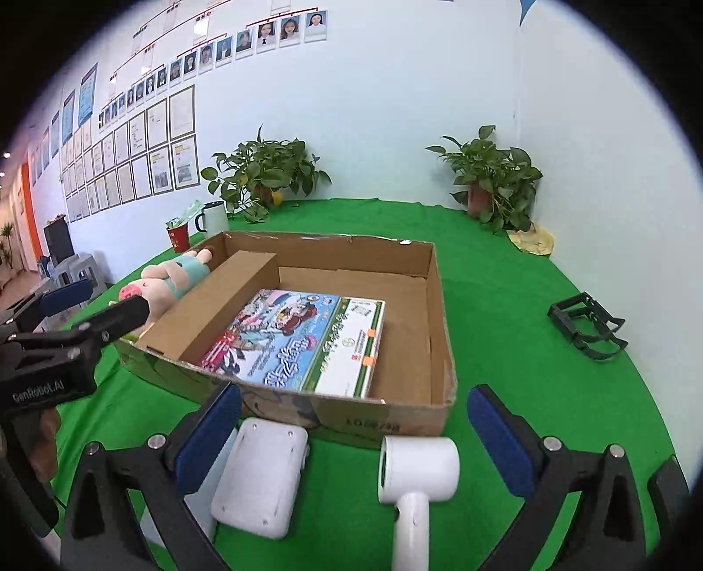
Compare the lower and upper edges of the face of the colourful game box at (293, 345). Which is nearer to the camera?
Lower
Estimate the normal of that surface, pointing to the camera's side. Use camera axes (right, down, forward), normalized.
x=-0.03, y=-0.86, z=-0.51
